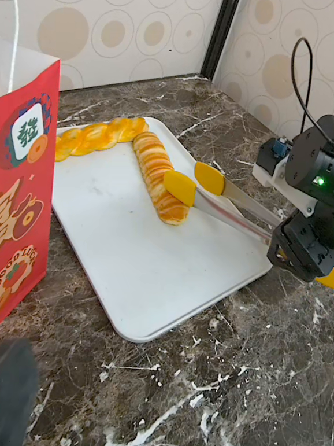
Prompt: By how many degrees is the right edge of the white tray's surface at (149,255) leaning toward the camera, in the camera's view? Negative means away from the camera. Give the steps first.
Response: Normal (right, down, forward): x=0.24, y=-0.66, z=-0.71
Result: -15

